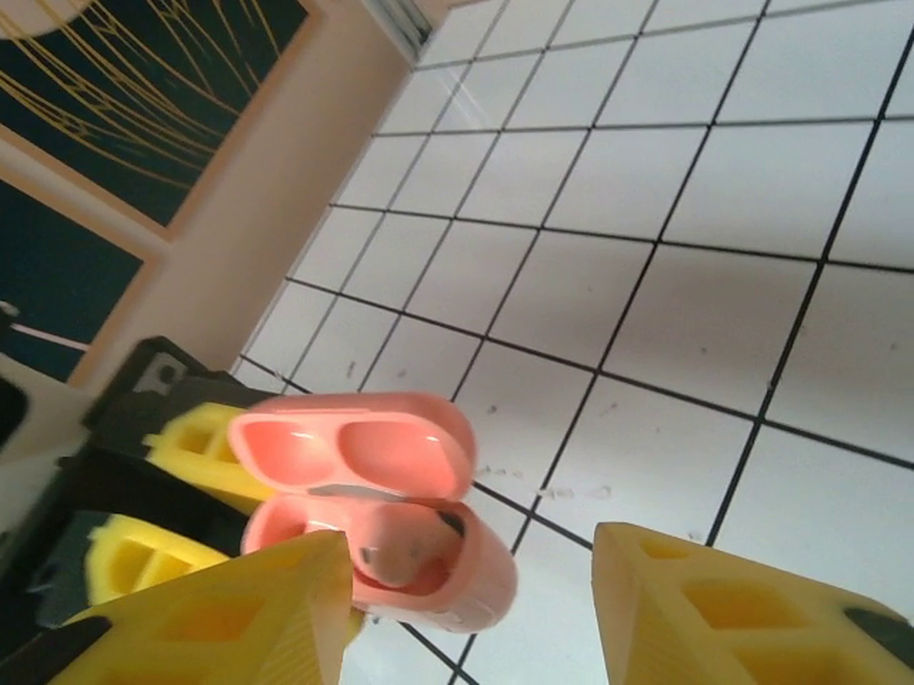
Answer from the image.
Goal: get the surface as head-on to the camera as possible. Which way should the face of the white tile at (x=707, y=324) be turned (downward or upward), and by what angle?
turn it 28 degrees down
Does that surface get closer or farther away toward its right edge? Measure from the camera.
closer
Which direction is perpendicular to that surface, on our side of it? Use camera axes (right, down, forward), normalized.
x=-0.55, y=-0.43, z=-0.71
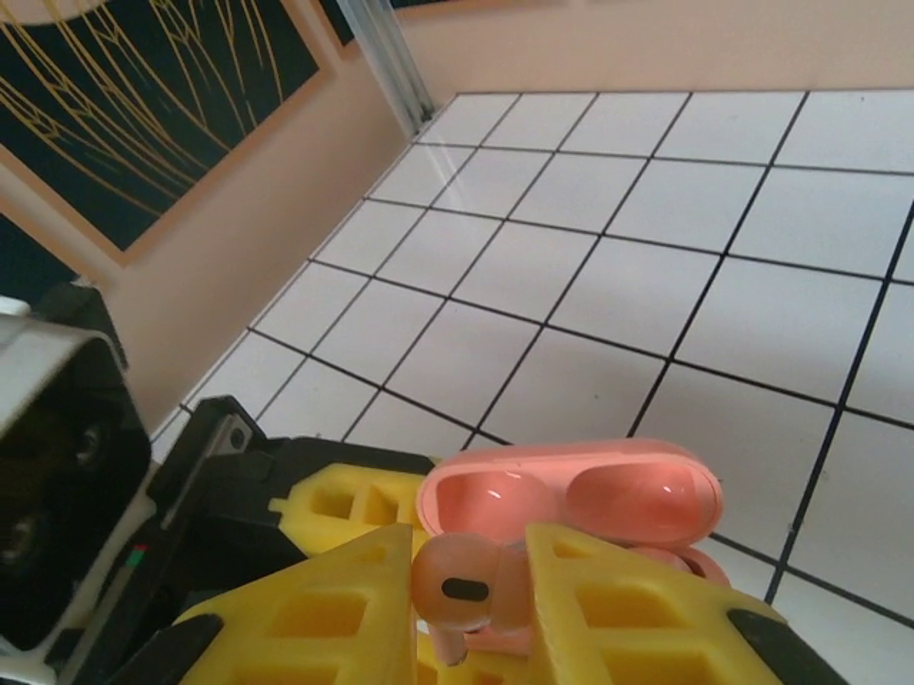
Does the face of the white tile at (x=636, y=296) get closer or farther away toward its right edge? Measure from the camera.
closer
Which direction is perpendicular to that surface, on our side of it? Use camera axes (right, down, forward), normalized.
x=-0.37, y=-0.59, z=-0.71
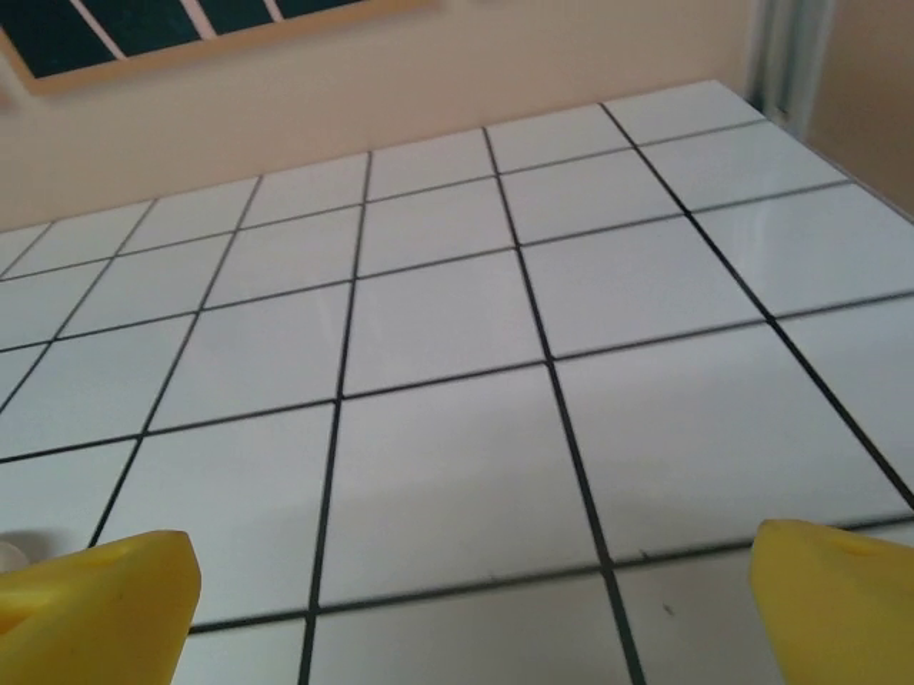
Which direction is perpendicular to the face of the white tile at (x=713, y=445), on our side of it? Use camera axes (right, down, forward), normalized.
x=-0.19, y=-0.74, z=-0.65
